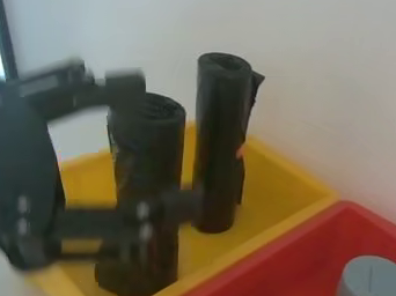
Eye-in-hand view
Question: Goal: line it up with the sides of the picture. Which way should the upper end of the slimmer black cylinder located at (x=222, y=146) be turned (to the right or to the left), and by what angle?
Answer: Turn it 4° left

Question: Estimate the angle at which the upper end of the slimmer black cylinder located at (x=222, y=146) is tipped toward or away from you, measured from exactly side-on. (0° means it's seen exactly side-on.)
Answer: 32° toward

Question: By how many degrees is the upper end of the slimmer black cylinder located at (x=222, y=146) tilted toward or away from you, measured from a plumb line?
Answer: 4° away

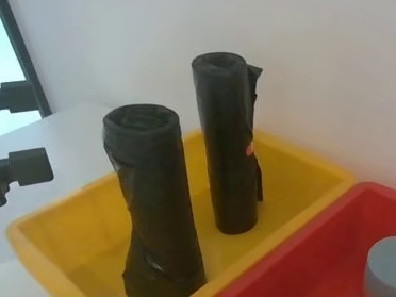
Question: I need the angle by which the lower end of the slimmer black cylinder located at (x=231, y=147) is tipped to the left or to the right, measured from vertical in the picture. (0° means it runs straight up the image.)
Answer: 5° right

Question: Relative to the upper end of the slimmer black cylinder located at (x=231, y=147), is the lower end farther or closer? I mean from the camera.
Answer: Farther

